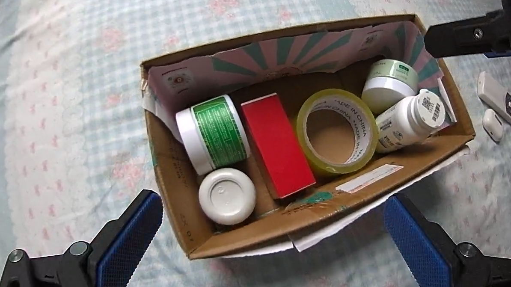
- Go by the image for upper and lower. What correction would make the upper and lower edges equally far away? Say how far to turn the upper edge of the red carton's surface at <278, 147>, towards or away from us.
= Turn it towards us by 8 deg.
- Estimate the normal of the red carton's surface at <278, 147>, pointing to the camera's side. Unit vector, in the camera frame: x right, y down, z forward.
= x=0.03, y=-0.16, z=-0.99
